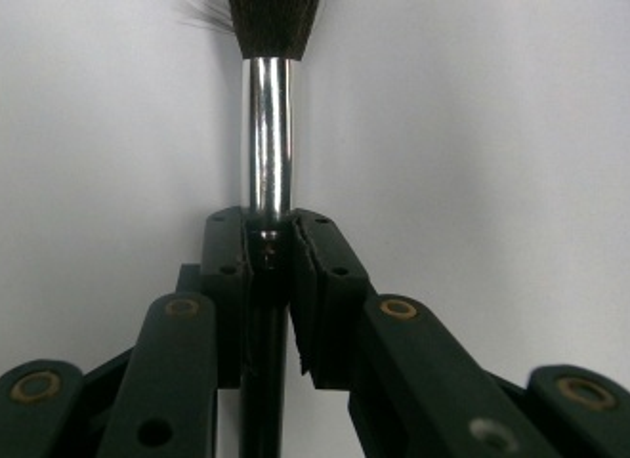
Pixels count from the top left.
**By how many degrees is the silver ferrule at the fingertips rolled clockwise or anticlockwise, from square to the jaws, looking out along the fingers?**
0 degrees

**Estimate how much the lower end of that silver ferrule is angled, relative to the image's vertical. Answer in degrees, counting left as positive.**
2

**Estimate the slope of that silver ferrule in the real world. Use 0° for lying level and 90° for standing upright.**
2 degrees

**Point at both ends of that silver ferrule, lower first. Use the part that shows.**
(265,233) and (272,58)

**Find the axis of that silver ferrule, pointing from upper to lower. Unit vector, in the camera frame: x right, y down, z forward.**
x=-0.07, y=0.95, z=0.31

